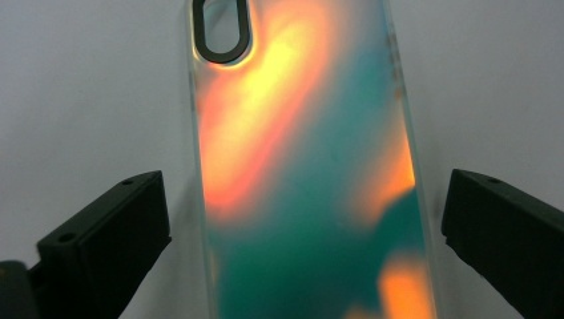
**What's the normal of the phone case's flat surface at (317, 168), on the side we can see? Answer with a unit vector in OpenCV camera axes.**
[-0.03, -0.12, -0.99]

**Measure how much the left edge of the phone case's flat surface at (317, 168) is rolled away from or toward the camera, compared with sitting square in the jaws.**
away by 2°

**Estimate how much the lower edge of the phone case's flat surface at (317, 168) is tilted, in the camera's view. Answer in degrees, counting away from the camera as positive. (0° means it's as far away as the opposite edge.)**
-5

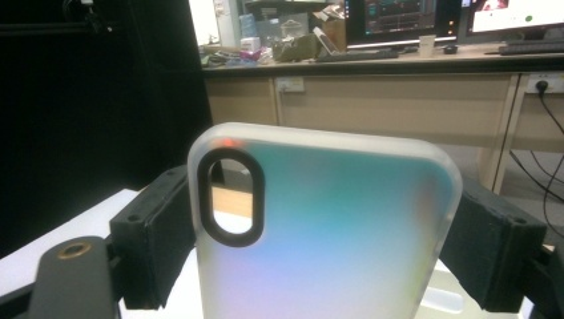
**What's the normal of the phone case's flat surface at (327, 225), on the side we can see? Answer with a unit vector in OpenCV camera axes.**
[-0.09, 0.39, -0.92]

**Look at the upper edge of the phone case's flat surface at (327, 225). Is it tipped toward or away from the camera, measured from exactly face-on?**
toward

